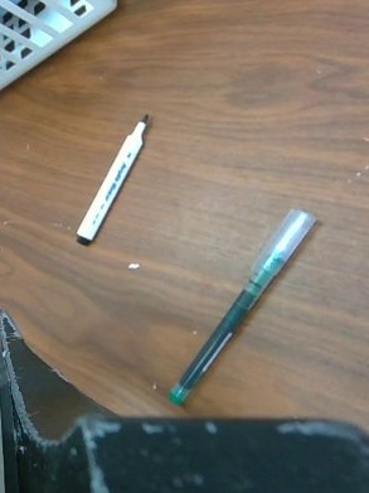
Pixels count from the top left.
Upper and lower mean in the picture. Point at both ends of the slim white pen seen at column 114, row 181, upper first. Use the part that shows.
column 148, row 116 and column 81, row 243

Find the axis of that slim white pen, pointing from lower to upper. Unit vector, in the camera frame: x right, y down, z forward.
x=0.47, y=-0.89, z=0.01

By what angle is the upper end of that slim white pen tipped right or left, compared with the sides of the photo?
right by 28°

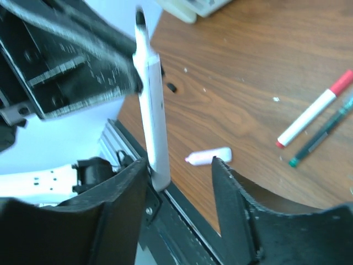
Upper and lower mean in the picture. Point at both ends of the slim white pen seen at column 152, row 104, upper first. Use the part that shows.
column 139, row 8 and column 163, row 190

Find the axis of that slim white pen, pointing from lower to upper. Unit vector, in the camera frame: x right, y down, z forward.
x=-0.06, y=-0.83, z=-0.55

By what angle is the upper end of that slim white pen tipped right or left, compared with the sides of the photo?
left by 7°

